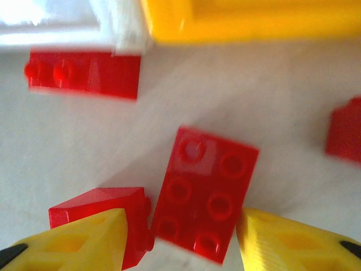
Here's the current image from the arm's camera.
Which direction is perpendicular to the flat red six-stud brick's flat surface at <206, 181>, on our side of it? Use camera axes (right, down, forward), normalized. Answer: [-0.17, 0.02, -0.99]
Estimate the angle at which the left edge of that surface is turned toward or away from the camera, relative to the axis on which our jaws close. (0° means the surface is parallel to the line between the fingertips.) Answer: away by 10 deg
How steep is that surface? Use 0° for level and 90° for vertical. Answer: 4 deg
